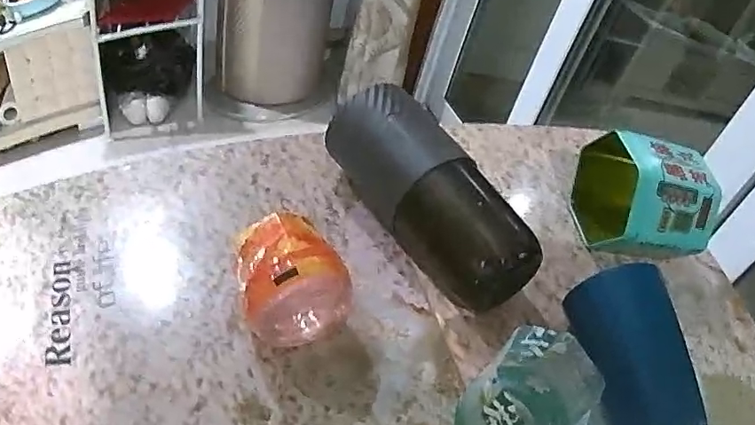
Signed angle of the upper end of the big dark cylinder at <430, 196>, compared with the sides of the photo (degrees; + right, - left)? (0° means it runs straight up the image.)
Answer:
-37
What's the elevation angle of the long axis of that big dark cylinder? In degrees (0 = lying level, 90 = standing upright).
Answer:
8°
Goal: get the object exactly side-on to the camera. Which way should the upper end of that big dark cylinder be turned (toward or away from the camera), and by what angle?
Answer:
Turn it toward the camera by 25°
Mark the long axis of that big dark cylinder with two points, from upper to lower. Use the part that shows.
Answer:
<350, 94> and <508, 301>
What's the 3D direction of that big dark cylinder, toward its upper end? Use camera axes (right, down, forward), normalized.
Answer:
x=-0.52, y=-0.74, z=0.43
